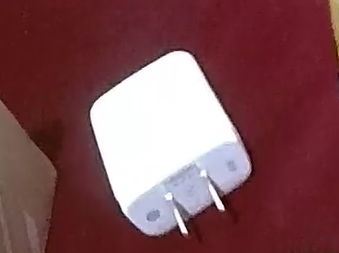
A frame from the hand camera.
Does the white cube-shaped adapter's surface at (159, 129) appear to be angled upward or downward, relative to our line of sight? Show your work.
Normal (right, down, forward): (-0.42, -0.57, -0.71)
Result: Upward.
